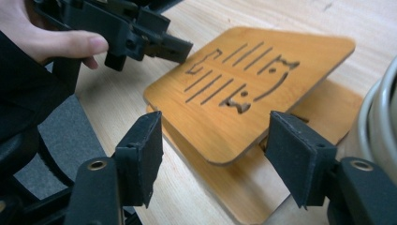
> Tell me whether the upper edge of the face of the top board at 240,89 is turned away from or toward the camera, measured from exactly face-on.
Away.
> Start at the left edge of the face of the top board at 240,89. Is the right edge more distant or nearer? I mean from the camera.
Nearer.
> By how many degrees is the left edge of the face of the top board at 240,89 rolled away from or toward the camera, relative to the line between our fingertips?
Away by 22 degrees.
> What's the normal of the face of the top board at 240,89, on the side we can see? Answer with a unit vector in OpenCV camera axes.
(-0.37, -0.67, -0.64)
